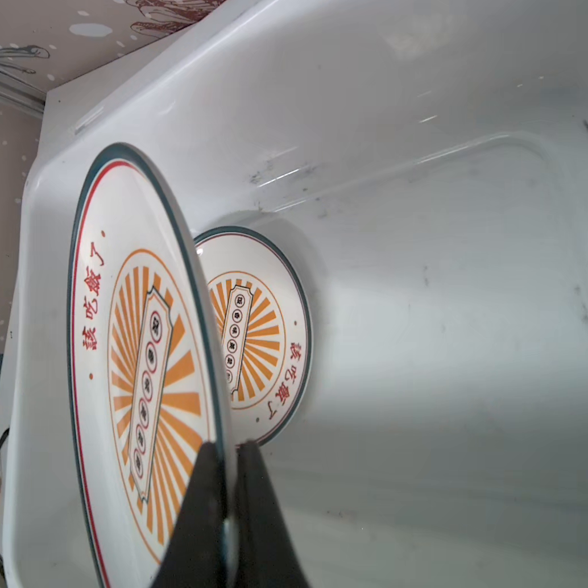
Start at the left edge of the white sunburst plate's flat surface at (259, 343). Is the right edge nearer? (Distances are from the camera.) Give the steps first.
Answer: Normal (right, down, forward): [-0.53, -0.08, -0.84]
Result: Yes
